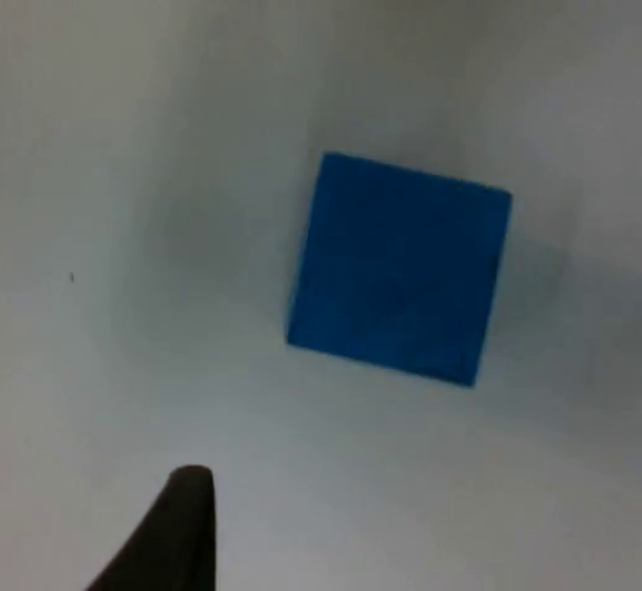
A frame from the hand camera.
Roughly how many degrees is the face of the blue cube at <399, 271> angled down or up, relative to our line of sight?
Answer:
up by 3 deg
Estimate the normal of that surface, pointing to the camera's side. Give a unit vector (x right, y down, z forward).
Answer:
x=0.06, y=-0.02, z=-1.00
